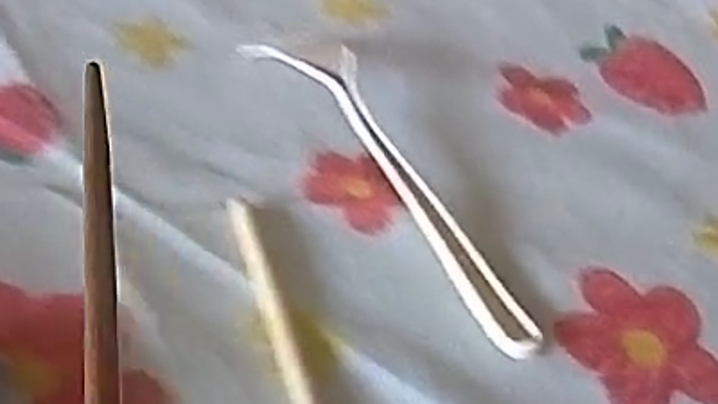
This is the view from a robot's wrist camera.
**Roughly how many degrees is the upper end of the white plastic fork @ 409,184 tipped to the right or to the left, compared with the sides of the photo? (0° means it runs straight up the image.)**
35° to the left

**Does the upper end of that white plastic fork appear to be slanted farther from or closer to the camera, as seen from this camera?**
farther from the camera

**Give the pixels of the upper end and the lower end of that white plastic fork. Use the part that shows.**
285,13 and 525,359

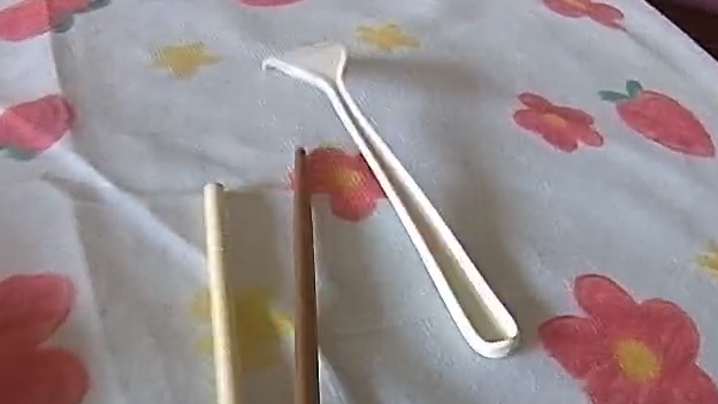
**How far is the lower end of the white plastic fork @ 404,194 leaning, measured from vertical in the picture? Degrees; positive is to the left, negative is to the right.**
-33

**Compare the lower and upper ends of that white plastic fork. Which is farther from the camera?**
the upper end

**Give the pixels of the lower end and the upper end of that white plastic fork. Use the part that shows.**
501,356 and 297,38

